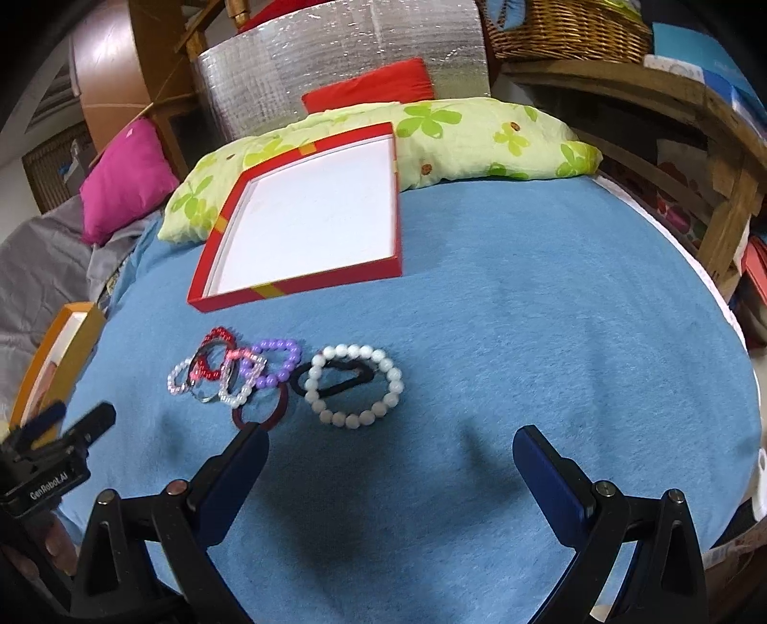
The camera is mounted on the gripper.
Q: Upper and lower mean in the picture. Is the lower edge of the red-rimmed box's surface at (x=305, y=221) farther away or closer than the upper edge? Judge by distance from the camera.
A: Closer.
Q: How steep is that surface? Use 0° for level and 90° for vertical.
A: 20°.
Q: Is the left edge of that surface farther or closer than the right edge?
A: Farther.
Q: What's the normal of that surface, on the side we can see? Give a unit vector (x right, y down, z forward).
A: x=-0.23, y=-0.43, z=-0.87
